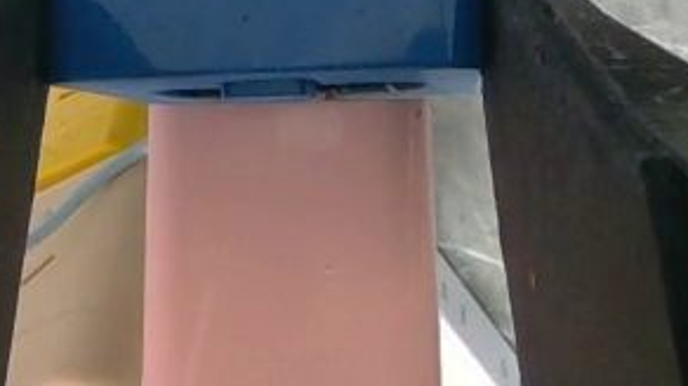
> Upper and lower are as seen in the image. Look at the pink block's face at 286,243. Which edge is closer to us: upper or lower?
upper
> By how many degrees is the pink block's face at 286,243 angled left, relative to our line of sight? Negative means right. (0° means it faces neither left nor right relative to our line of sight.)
5
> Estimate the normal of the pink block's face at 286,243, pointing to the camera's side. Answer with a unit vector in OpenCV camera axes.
(-0.03, 0.26, -0.97)
